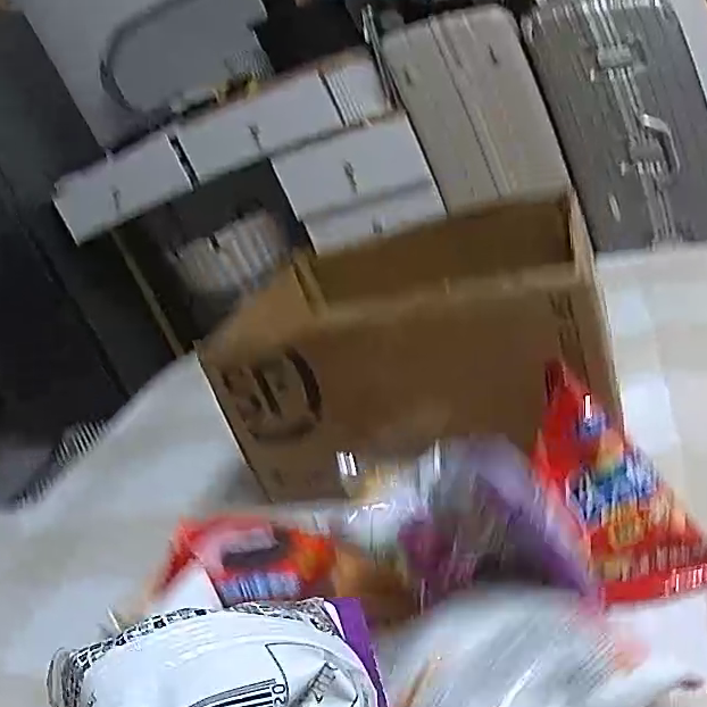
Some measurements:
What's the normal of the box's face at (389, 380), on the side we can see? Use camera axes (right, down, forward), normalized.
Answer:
[-0.34, 0.40, -0.85]
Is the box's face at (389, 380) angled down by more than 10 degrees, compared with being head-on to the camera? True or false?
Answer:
true
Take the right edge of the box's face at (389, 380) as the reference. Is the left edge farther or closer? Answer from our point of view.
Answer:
farther
